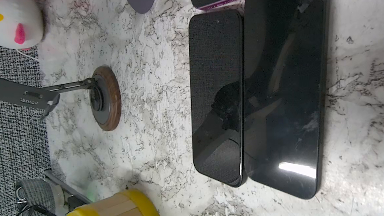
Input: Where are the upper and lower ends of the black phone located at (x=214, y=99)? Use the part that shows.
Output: (x=215, y=7) and (x=213, y=189)
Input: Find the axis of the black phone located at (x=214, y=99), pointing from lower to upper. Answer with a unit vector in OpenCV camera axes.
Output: [0.00, -0.99, -0.17]
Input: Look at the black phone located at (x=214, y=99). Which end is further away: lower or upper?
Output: the lower end
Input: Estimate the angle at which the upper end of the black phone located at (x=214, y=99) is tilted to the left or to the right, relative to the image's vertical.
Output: to the right by 1°
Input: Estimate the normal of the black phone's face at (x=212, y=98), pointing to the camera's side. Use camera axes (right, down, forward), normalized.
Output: [-0.81, 0.10, -0.57]
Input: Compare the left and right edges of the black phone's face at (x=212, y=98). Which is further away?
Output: the left edge
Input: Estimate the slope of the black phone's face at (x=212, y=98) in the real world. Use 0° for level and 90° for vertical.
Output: 1°
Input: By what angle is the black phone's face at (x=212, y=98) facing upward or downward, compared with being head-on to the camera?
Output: downward by 6°
